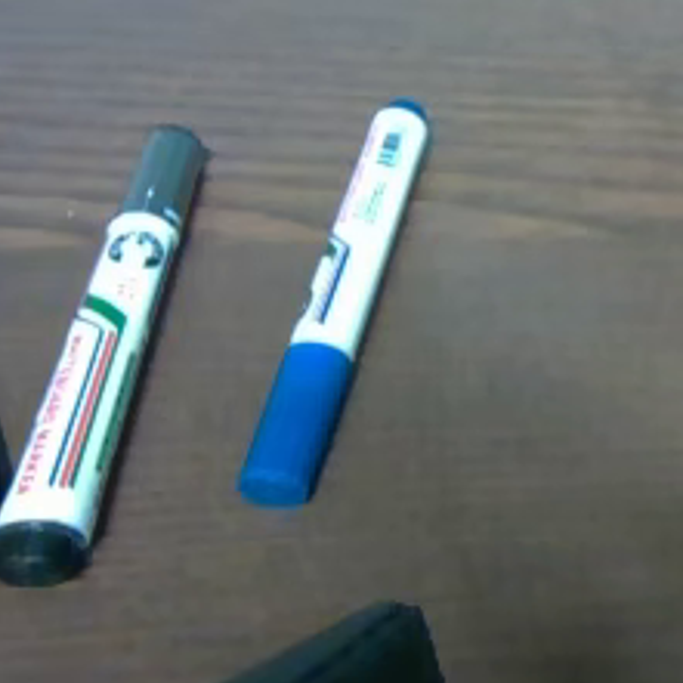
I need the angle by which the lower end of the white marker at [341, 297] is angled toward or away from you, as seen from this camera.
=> 40° toward me
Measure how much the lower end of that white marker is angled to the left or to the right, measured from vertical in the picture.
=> 19° to the left
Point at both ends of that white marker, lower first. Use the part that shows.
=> [268, 504] and [410, 101]
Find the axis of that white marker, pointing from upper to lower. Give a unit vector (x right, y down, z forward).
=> (-0.23, 0.78, -0.59)
